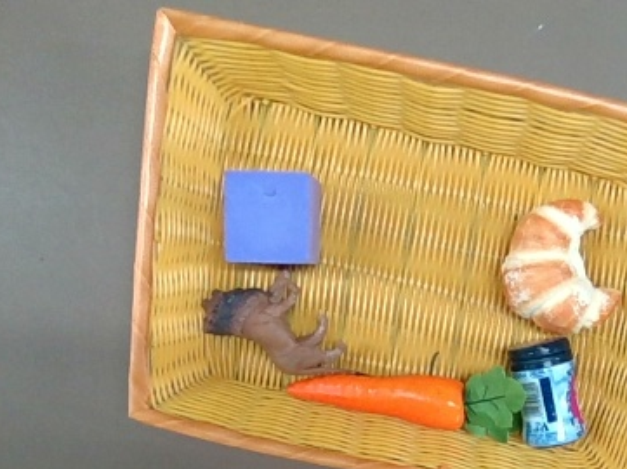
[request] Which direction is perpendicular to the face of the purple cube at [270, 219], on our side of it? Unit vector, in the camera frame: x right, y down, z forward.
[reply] (-0.12, -0.09, -0.99)
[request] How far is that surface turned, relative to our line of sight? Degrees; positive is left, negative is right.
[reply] 10
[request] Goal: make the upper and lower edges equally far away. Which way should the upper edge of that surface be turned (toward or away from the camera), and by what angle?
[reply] turn it 6° toward the camera
